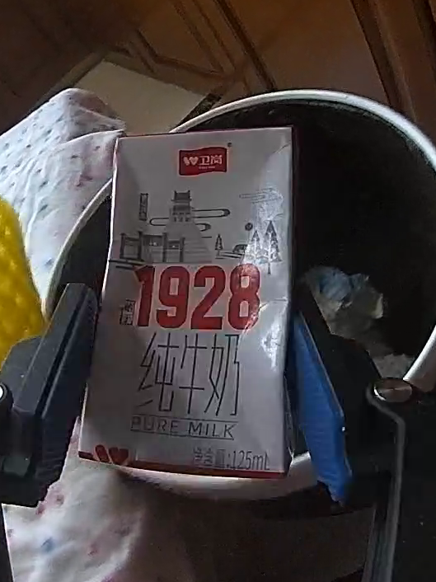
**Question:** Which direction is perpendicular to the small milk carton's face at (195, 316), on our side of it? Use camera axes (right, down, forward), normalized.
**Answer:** x=-0.19, y=-0.20, z=-0.96

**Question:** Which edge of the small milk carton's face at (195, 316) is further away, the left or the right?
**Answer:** left

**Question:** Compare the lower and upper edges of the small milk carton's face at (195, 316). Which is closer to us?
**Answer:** lower

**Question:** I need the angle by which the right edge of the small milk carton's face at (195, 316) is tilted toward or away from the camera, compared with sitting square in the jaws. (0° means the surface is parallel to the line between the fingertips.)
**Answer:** toward by 15 deg

